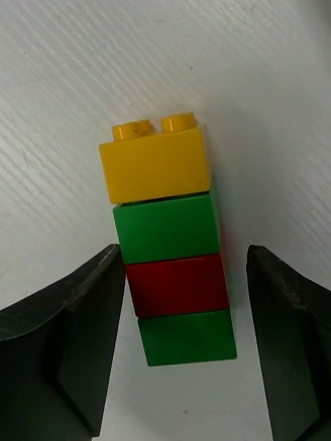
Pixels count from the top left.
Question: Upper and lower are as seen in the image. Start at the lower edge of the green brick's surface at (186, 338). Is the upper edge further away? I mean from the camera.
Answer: no

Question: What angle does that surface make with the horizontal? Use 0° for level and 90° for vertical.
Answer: 2 deg

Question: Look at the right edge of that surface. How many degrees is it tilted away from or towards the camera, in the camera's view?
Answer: towards by 6 deg

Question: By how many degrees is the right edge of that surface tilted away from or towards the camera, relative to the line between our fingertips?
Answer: towards by 5 deg

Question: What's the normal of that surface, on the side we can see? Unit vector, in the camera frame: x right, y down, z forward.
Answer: [-0.14, 0.27, -0.95]

